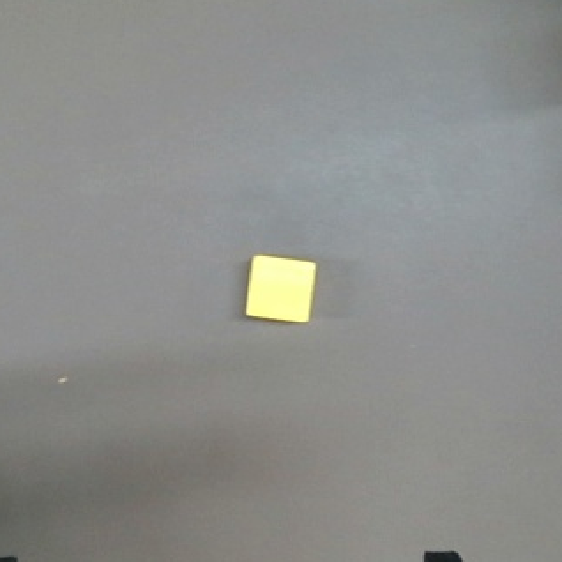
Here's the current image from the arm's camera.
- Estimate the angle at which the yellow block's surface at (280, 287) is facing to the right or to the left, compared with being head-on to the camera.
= 1° right
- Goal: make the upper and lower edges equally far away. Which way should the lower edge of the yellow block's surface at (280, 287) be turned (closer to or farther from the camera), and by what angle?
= turn it 4° closer to the camera
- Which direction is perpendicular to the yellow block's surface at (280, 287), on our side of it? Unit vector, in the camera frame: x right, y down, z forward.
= (0.01, 0.06, -1.00)
